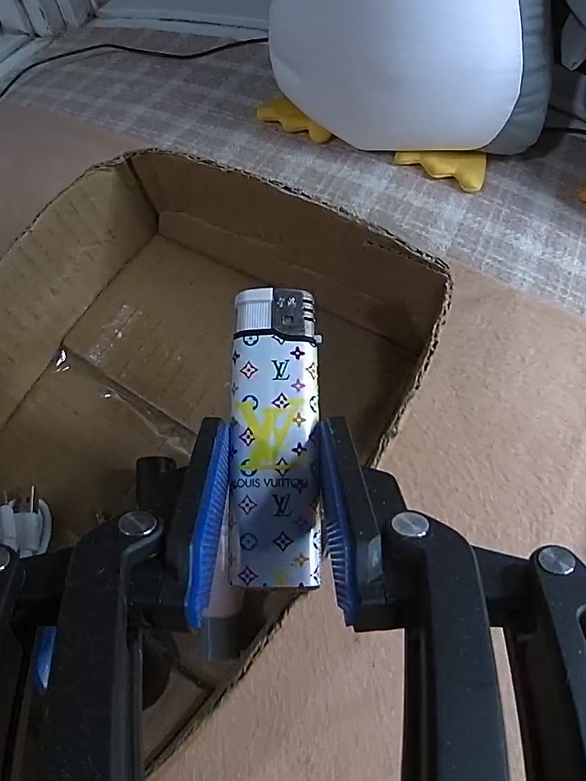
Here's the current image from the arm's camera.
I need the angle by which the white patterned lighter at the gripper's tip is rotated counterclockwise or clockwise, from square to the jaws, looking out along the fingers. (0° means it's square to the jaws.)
Clockwise by 1 deg.

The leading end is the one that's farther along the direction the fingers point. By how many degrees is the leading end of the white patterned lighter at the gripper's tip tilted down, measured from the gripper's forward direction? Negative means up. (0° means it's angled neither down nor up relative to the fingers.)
-56

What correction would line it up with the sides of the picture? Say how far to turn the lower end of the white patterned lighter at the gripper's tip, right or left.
Turn it right by 1 deg.

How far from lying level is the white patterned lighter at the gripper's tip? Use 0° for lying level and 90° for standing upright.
13 deg.

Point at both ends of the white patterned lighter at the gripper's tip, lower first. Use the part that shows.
(272,588) and (277,288)

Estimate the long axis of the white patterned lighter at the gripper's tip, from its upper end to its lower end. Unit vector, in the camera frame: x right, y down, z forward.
x=-0.01, y=0.99, z=-0.16

